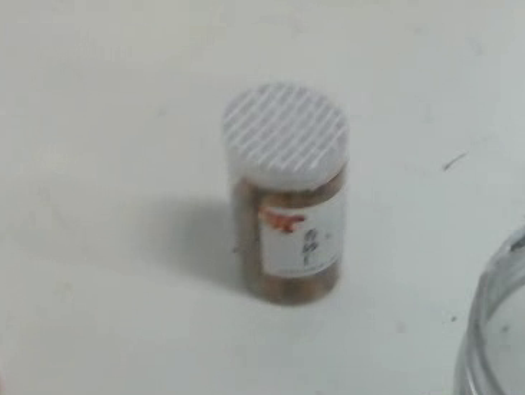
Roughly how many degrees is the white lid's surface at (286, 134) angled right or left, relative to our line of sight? 1 degree left.
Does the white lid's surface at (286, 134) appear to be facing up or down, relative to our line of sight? Up.
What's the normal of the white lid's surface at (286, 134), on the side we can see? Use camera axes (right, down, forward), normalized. [-0.03, -0.67, -0.74]
